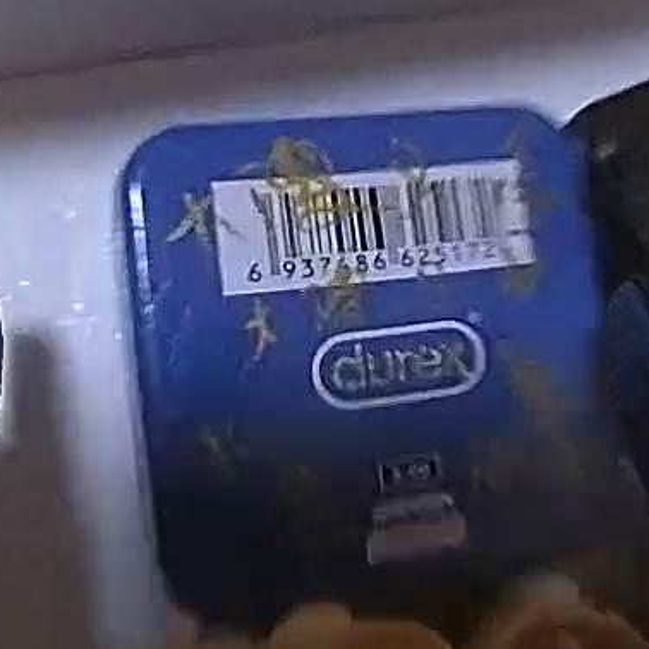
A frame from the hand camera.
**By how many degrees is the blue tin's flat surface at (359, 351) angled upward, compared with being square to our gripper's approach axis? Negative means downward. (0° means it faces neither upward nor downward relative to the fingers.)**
37

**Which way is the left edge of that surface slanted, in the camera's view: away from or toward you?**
toward me

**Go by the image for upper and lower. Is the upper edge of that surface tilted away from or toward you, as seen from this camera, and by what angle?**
4° away from me

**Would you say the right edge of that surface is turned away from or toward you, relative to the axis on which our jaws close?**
away from me

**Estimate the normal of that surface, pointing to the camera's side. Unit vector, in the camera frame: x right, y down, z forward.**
(0.23, -0.09, -0.97)

